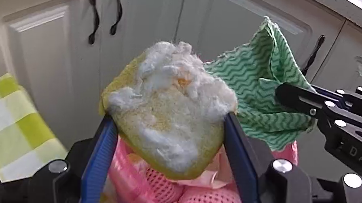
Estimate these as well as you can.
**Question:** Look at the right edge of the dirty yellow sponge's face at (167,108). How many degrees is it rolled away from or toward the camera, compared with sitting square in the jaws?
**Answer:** Toward by 4°

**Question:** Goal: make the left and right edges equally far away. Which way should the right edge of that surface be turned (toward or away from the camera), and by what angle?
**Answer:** Turn it away from the camera by 4°

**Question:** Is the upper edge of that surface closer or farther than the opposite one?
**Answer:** Farther

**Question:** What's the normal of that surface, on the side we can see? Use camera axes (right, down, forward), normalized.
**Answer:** (-0.01, -0.35, -0.94)

